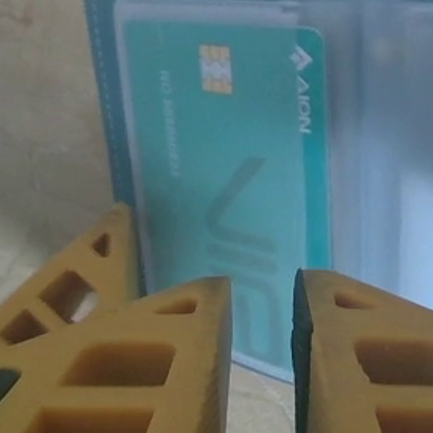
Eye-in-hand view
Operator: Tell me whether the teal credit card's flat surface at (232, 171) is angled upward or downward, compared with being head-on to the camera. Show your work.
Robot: Normal (right, down, forward): x=-0.56, y=0.43, z=-0.71
Result: downward
